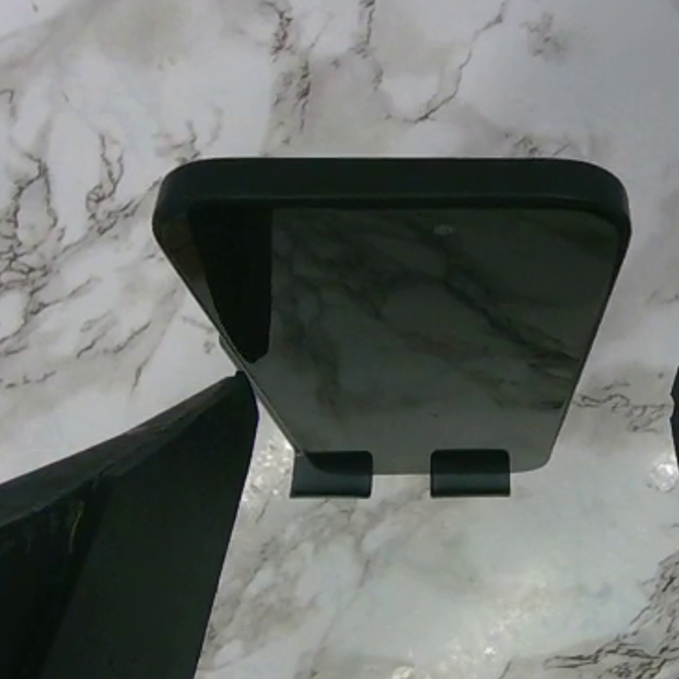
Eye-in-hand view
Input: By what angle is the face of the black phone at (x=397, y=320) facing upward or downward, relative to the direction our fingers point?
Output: Downward by 13 degrees.
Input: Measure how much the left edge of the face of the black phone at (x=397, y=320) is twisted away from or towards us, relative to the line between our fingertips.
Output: Towards us by 1 degree.
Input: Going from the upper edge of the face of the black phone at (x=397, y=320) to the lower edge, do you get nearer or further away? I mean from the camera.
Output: Further away.
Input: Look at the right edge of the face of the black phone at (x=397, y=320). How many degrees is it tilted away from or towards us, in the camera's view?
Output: Towards us by 5 degrees.
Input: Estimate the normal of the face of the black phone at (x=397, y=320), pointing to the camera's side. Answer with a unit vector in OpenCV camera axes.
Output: [-0.07, 0.91, -0.40]
